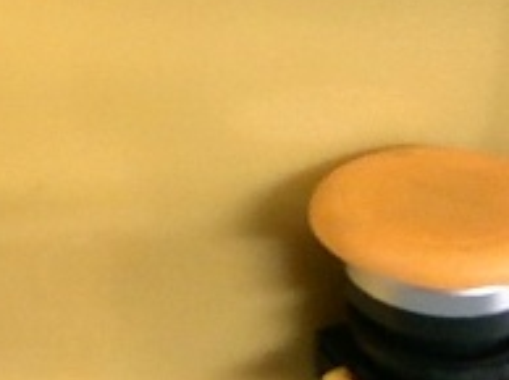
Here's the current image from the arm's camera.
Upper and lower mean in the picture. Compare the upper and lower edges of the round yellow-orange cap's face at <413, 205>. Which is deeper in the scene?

The upper edge.

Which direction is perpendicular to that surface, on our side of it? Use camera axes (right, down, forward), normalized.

x=-0.01, y=-0.77, z=-0.64

